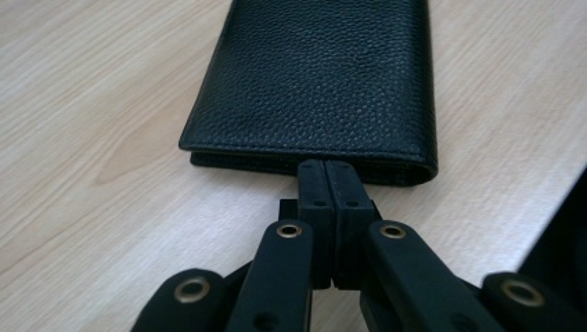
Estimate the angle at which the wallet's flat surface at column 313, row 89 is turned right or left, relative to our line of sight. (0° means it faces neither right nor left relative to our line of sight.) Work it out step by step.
Normal (right, down, forward): (-0.15, -0.44, -0.88)
Result: left by 7 deg

